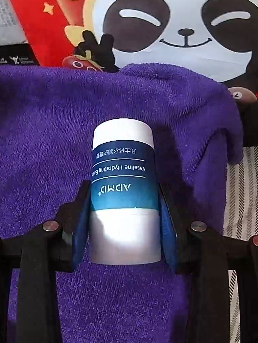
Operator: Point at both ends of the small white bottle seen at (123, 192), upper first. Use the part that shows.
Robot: (121, 118) and (125, 264)
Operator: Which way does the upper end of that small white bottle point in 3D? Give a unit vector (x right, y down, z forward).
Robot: (-0.04, -0.94, 0.35)
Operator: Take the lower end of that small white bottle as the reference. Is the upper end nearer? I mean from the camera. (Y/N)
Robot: N
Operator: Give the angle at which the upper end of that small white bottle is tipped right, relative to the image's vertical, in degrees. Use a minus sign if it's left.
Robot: -2
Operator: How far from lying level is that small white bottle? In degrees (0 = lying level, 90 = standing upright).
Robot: 5°
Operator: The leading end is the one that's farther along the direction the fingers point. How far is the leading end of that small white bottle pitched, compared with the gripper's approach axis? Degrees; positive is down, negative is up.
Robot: -45
